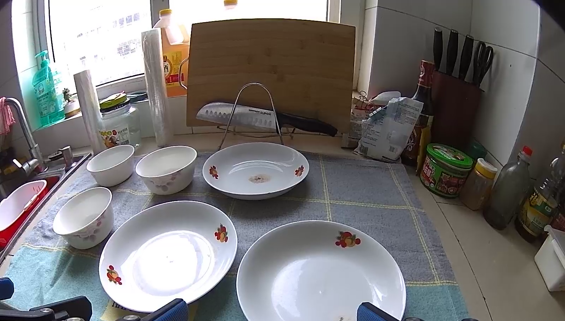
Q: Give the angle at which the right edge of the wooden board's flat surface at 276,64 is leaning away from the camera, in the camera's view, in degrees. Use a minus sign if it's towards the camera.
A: -4
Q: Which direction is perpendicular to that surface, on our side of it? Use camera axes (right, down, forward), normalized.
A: (-0.04, 0.15, -0.99)
